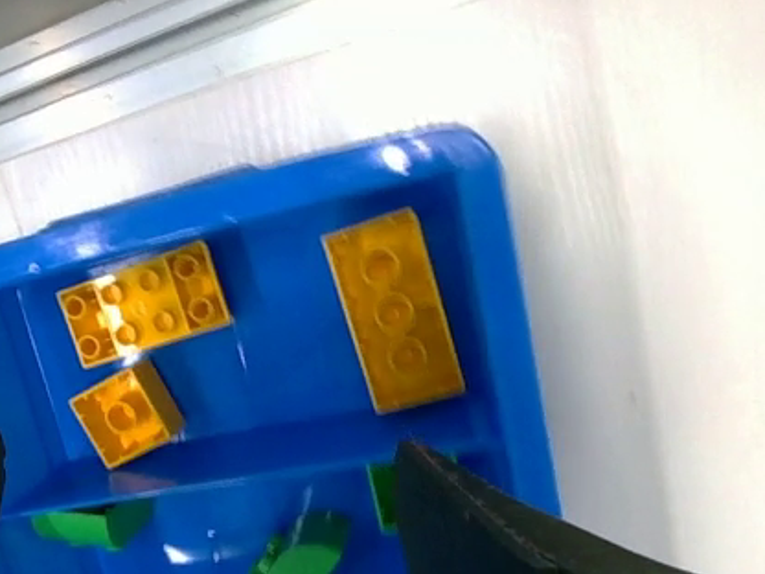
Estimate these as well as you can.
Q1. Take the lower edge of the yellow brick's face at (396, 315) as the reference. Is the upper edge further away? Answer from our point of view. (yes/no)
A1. No

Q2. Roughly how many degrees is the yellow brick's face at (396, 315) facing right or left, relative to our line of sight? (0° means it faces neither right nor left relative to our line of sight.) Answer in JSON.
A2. {"direction": "left", "degrees": 7}

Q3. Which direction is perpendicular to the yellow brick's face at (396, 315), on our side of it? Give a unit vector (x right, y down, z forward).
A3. [-0.15, 0.10, -0.98]

